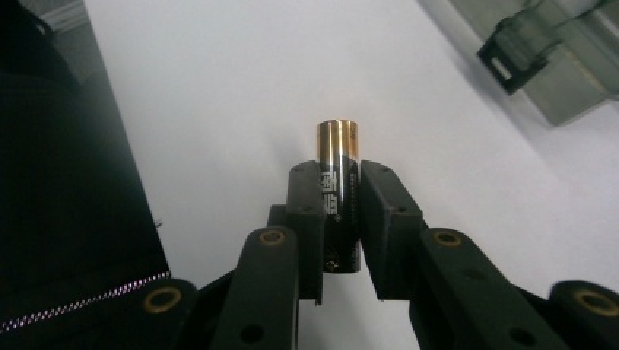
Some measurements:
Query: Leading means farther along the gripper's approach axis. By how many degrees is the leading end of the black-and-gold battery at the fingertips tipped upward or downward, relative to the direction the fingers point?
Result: 69° upward
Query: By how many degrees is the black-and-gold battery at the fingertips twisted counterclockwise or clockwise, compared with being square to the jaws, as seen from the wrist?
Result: 3° counterclockwise
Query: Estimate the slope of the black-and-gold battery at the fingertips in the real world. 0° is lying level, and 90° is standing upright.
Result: 13°
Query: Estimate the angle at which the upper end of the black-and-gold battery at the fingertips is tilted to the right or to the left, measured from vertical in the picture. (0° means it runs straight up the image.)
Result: 3° to the left
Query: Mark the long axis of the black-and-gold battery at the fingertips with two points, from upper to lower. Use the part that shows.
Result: (336, 120) and (344, 272)
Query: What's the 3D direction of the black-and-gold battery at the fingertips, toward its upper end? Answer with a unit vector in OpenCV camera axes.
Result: [-0.05, -1.00, 0.06]
